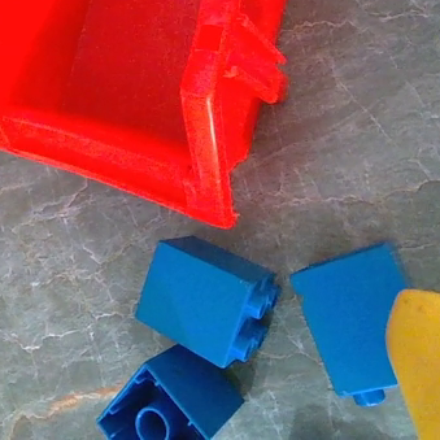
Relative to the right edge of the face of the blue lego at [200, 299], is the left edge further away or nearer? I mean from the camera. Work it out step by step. Normal (right, down, forward): x=-0.34, y=0.03, z=-0.94
Result: Further away
